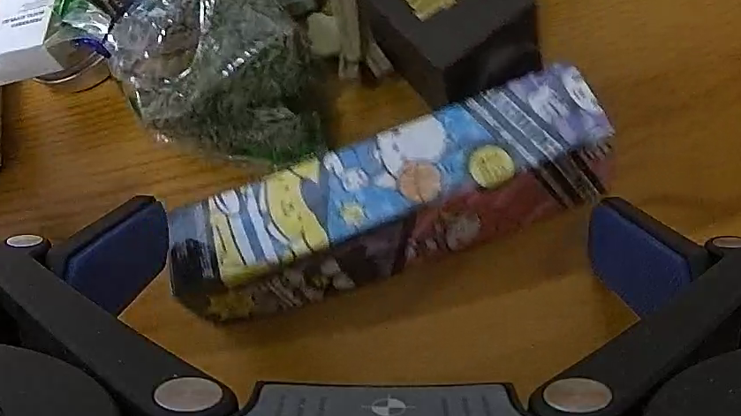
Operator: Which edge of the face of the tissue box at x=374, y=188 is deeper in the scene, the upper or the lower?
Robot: Upper.
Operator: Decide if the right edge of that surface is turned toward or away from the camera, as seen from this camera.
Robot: Toward.
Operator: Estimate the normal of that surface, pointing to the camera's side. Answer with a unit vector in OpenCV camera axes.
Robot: [-0.24, -0.38, -0.89]
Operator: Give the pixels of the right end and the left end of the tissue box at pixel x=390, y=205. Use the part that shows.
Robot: x=607, y=119 and x=168, y=280
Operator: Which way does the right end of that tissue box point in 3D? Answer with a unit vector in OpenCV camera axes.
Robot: [0.93, -0.34, -0.10]
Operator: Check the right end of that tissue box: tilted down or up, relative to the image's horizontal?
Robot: Up.
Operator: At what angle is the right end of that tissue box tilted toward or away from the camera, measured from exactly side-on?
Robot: Toward by 4 degrees.
